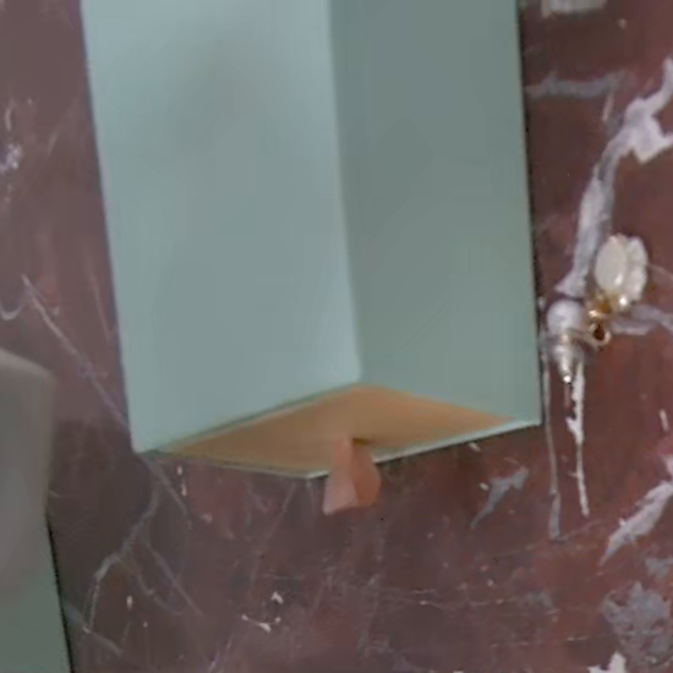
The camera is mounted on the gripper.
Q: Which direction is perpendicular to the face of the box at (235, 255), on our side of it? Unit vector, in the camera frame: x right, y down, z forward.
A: (-0.89, -0.13, -0.44)
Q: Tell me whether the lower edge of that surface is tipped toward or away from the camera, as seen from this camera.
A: Toward.
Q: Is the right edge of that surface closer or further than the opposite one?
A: Closer.
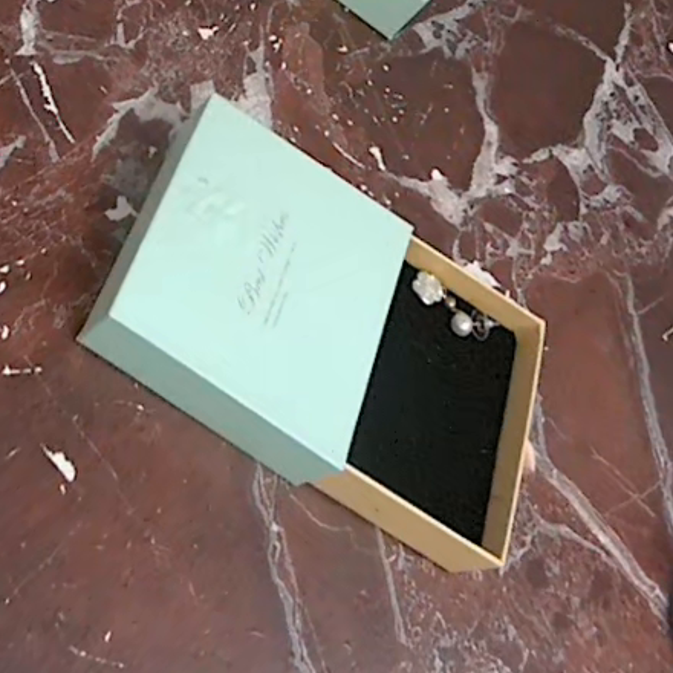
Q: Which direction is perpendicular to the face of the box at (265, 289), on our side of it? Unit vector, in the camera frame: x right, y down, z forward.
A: (0.50, -0.25, -0.83)
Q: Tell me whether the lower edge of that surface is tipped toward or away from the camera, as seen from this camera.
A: Toward.
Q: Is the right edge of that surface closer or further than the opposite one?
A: Further.
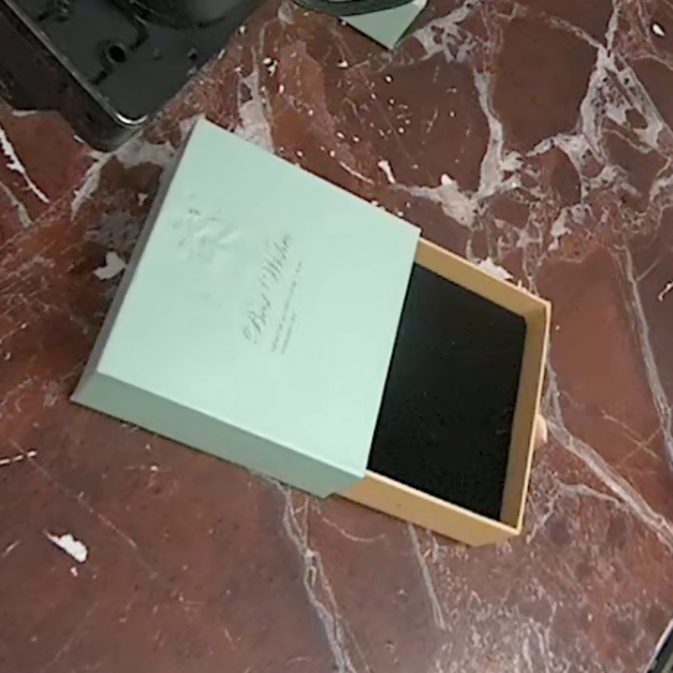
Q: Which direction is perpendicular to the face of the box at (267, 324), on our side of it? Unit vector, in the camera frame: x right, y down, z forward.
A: (0.40, -0.31, -0.86)
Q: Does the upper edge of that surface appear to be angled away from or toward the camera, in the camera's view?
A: Away.
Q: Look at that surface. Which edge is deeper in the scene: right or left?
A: Right.
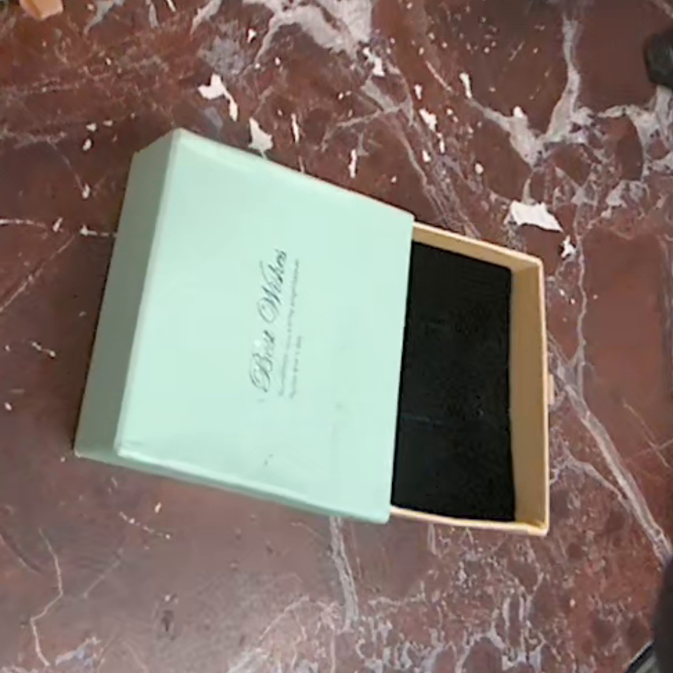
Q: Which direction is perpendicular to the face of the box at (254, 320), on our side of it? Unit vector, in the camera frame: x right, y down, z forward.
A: (0.57, -0.10, -0.82)
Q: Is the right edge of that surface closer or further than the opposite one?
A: Further.
